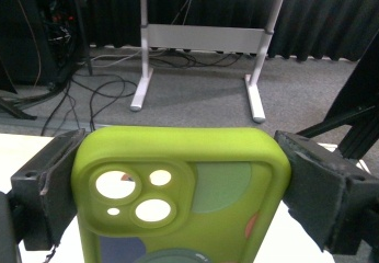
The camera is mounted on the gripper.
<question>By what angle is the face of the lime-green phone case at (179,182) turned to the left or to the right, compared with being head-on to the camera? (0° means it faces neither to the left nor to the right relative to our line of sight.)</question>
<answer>11 degrees right.</answer>
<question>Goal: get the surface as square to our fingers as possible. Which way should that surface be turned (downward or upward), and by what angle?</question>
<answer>Turn it 7 degrees up.</answer>
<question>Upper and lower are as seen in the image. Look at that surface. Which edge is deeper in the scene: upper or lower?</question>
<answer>Lower.</answer>
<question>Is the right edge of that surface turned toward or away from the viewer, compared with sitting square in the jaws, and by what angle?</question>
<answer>4 degrees away.</answer>
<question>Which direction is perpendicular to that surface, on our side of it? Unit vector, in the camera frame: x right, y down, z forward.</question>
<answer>[0.20, 0.42, -0.88]</answer>
